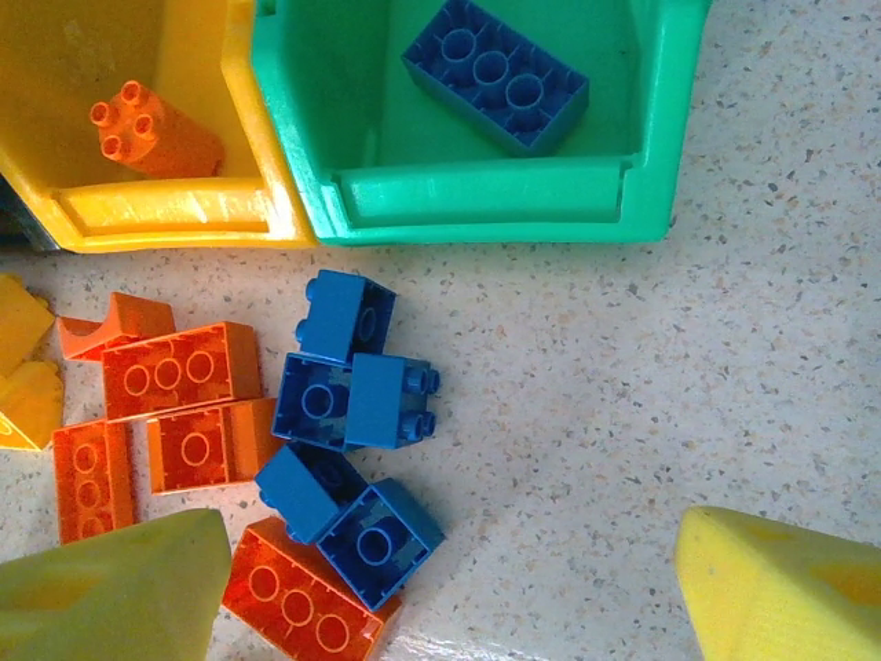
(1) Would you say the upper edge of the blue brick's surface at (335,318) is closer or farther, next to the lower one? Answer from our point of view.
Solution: Farther
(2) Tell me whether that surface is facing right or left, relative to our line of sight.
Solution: Left
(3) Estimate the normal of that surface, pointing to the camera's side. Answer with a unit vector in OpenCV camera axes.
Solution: x=-0.27, y=-0.12, z=-0.96
